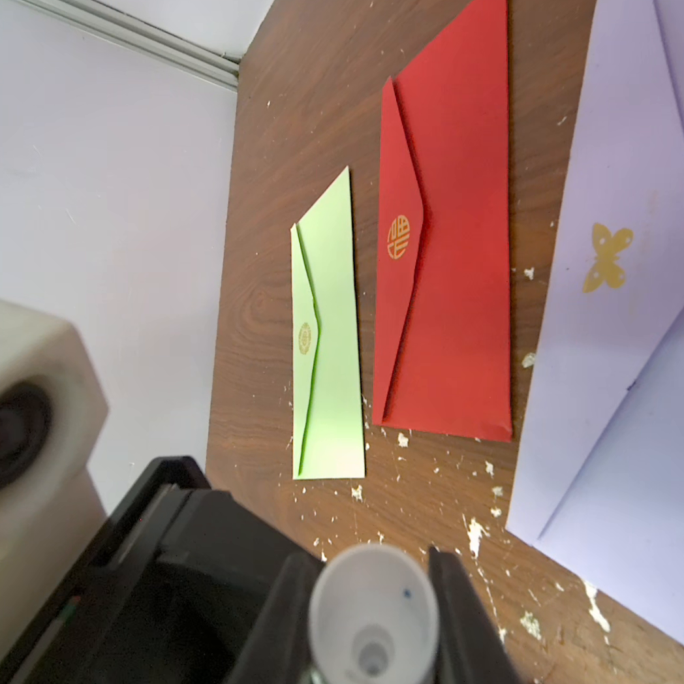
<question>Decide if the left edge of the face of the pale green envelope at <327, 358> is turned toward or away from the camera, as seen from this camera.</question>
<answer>Away from the camera</answer>
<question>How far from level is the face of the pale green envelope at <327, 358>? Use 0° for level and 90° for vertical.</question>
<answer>1°</answer>
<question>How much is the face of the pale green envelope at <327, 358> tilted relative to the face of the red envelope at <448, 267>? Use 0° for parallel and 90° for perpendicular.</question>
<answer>0°</answer>
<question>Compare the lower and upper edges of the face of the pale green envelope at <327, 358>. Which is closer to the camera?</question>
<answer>The lower edge</answer>
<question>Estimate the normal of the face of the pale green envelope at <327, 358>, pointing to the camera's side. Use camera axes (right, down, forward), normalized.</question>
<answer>[-0.86, -0.12, -0.50]</answer>
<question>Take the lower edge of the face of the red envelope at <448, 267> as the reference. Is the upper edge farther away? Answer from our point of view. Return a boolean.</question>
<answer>True</answer>
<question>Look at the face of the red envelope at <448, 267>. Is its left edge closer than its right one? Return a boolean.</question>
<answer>False</answer>
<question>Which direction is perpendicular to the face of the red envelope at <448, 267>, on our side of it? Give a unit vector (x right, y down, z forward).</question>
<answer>[-0.85, -0.12, -0.51]</answer>
